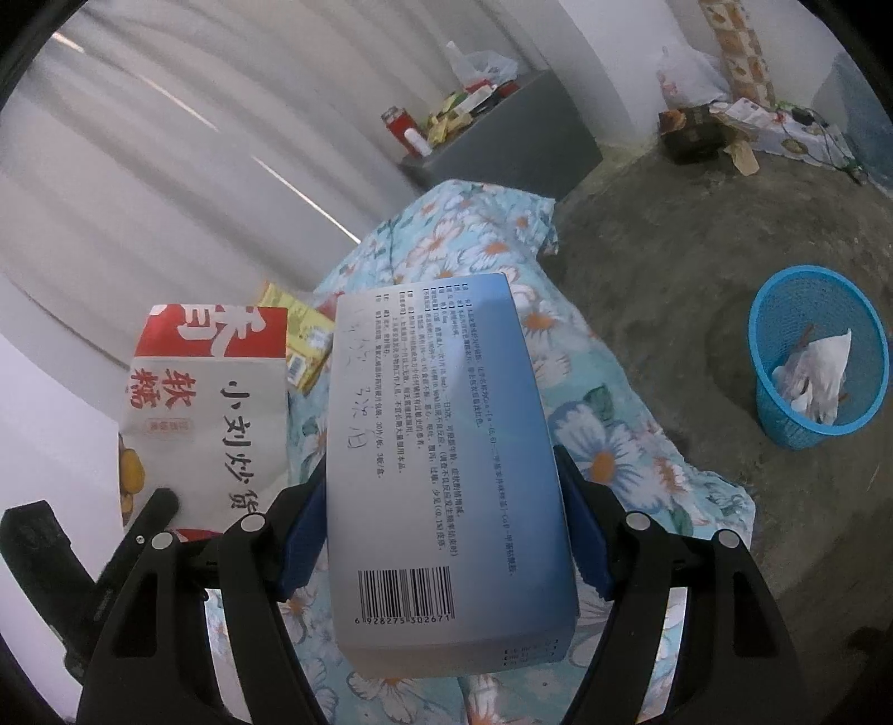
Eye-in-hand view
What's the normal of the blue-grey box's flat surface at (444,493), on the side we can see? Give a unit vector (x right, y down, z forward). x=-0.08, y=-0.54, z=-0.84
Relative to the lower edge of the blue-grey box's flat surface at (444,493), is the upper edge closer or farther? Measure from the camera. farther
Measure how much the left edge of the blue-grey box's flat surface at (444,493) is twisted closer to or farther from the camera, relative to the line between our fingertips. farther by 5 deg
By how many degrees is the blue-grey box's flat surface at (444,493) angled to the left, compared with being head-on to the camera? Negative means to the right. 5
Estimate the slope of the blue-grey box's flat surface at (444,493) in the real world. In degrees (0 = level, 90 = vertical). 35 deg
